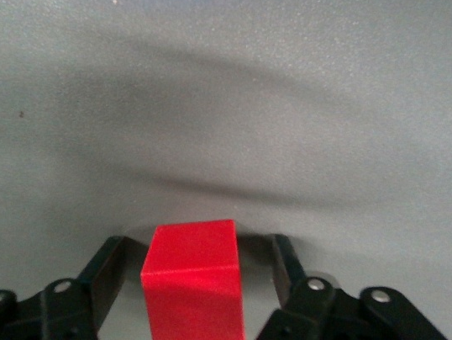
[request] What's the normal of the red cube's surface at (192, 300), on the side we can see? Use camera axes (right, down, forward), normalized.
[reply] [0.03, 0.31, -0.95]
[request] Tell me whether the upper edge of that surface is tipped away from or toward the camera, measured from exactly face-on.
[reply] toward the camera
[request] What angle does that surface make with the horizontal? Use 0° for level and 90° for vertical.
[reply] 2 deg
